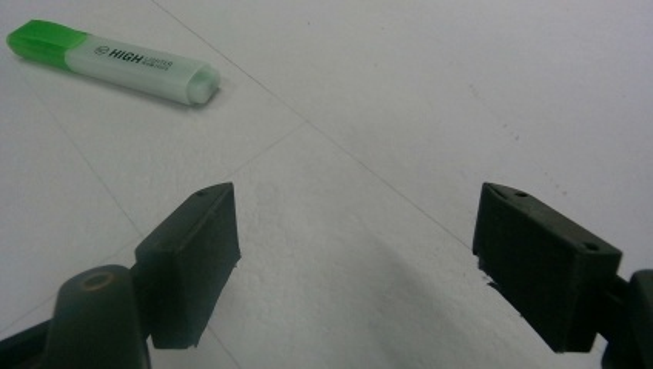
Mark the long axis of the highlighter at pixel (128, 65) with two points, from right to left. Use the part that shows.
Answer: (217, 88) and (7, 32)
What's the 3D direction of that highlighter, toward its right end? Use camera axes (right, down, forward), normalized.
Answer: x=0.95, y=0.28, z=-0.16
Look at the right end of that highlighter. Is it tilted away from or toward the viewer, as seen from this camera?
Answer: toward
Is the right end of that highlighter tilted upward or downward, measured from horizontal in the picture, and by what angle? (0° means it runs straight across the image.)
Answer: down by 15°
